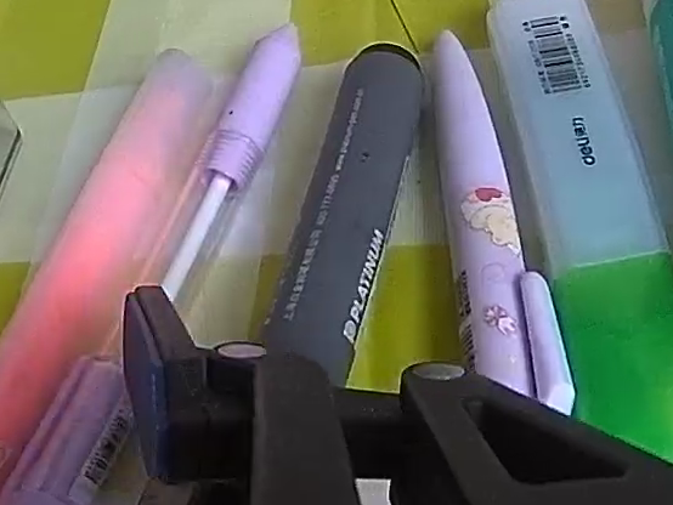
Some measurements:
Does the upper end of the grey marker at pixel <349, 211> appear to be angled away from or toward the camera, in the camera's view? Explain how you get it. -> Ends: upper <391, 44>; lower <300, 376>
Axis, lower to upper (right, down, forward): (0.21, -0.76, 0.61)
Result: Away.
